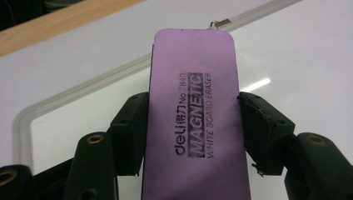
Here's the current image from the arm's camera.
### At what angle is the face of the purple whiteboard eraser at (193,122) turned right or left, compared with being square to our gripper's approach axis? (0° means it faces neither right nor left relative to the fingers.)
Right by 1°.

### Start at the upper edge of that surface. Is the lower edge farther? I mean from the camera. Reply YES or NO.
NO

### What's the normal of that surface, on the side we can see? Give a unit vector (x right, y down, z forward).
x=0.01, y=-0.35, z=-0.94

